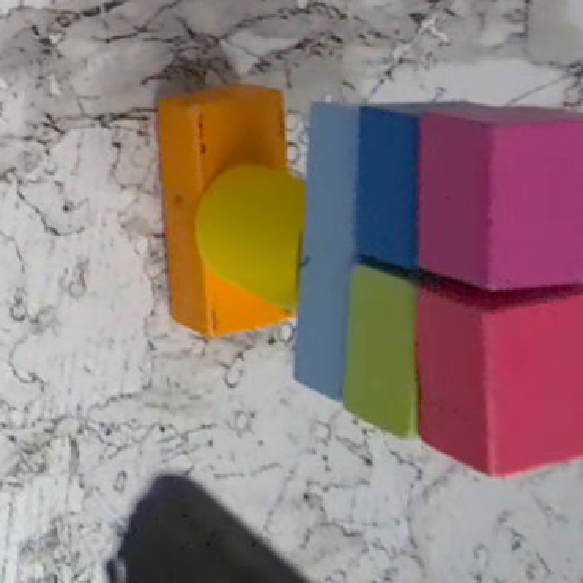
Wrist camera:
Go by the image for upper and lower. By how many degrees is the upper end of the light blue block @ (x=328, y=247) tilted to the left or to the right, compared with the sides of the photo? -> 4 deg to the right
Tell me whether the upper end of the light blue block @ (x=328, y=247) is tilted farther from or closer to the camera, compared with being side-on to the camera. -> Closer to the camera
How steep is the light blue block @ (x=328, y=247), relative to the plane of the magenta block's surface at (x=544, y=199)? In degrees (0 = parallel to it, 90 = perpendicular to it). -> 2 deg
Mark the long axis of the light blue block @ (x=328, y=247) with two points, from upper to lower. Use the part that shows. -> (x=339, y=104) and (x=317, y=394)
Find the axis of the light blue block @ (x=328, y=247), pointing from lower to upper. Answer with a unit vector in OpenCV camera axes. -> [0.14, -0.96, -0.26]
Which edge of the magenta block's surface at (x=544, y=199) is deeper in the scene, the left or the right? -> The right edge
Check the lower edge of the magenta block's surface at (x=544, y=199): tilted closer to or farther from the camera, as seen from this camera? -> Farther from the camera
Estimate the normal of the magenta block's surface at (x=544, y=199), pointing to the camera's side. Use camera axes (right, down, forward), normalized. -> [0.71, 0.24, -0.67]
